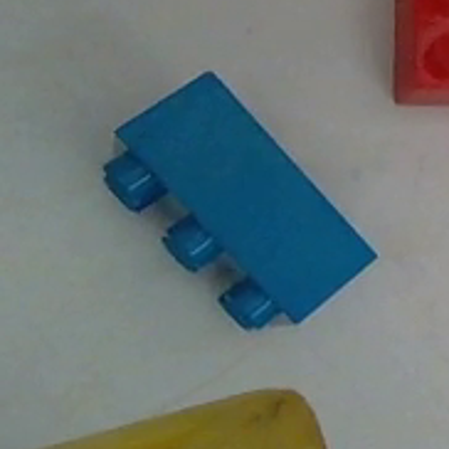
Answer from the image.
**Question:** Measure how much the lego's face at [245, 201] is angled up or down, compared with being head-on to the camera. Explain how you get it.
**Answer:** Normal (right, down, forward): [0.08, -0.09, -0.99]
Result: up by 6 degrees

